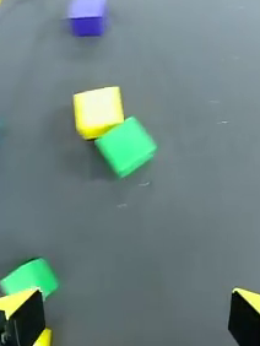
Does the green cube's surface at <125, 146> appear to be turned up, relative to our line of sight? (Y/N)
Y

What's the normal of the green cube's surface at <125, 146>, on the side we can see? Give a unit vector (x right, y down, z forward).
(-0.04, -0.15, -0.99)

